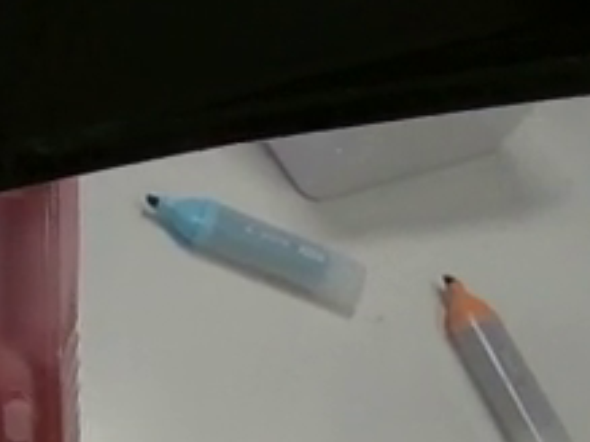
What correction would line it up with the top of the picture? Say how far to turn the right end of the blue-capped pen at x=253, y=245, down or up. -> turn it 22 degrees up
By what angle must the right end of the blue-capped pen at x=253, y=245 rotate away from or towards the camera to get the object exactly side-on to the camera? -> turn it 8 degrees towards the camera
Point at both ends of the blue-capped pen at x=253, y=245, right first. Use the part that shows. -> x=363, y=289 and x=145, y=201
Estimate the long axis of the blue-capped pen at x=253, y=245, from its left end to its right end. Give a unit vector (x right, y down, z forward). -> [0.91, 0.38, 0.17]
